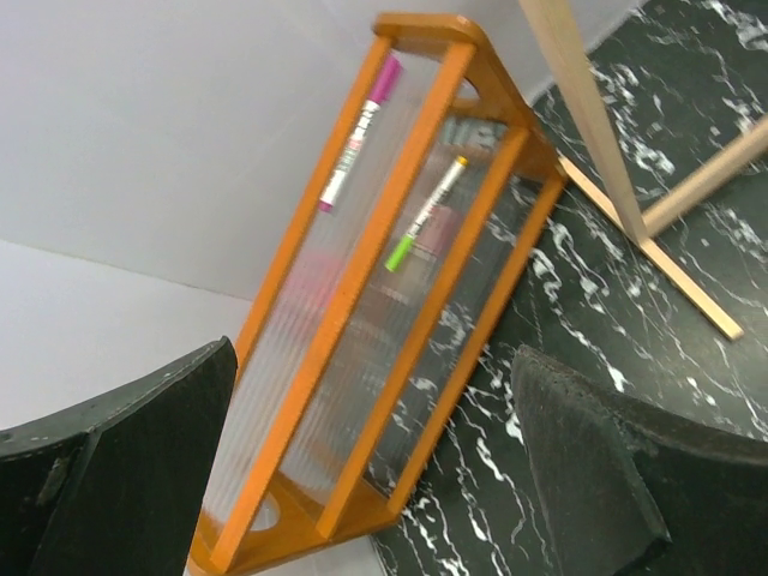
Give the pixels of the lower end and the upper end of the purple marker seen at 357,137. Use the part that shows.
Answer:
322,210 and 396,58
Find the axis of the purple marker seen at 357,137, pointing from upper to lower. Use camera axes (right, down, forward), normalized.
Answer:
[-0.44, 0.90, 0.02]
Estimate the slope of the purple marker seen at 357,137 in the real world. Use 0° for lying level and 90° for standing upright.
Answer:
2°
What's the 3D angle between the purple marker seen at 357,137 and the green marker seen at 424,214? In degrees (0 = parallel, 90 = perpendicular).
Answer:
11°
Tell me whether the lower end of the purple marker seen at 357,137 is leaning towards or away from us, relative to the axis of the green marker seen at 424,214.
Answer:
towards
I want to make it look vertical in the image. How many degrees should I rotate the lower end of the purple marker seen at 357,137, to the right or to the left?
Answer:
turn it right by 26°
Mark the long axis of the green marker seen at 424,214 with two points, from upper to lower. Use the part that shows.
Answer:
463,157 and 387,269
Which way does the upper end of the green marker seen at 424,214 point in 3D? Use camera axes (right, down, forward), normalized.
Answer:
[0.56, -0.82, -0.15]
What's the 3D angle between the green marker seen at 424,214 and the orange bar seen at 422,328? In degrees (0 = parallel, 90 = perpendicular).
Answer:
10°
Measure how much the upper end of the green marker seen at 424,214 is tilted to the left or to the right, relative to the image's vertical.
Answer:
right by 34°
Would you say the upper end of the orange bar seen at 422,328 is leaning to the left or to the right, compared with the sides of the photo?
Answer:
right
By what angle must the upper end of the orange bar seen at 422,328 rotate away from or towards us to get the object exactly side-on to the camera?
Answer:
turn it away from us by 7°
